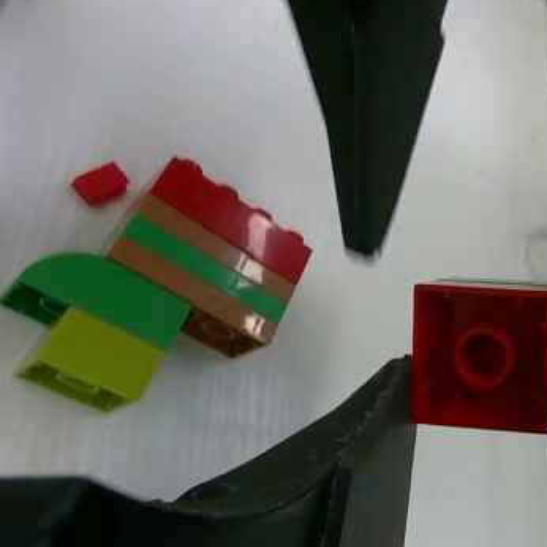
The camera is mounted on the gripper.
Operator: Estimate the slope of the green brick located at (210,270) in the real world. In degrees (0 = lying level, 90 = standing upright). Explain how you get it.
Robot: Ends: right (284,314); left (128,222)
Axis, left to right (right, down, forward): [0.81, 0.53, 0.27]
Up: [0.45, -0.28, -0.85]
Result: 1 degree
